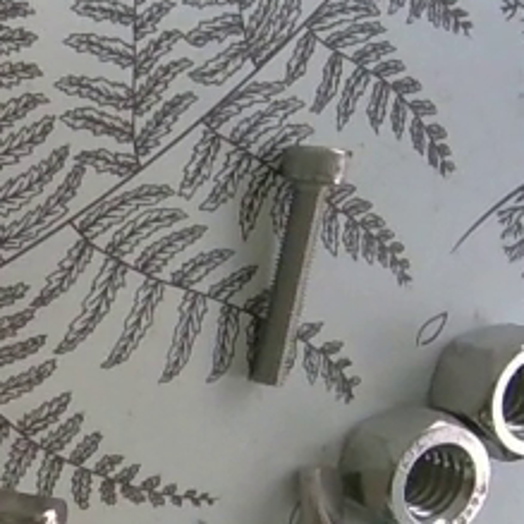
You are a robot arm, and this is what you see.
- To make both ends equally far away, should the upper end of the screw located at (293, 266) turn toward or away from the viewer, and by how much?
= Turn it away from the viewer by 3 degrees
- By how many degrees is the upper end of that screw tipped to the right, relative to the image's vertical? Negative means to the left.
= 13
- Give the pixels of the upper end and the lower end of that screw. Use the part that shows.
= (321, 146) and (266, 383)
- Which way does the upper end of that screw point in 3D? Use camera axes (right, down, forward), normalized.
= [0.19, -0.98, -0.05]
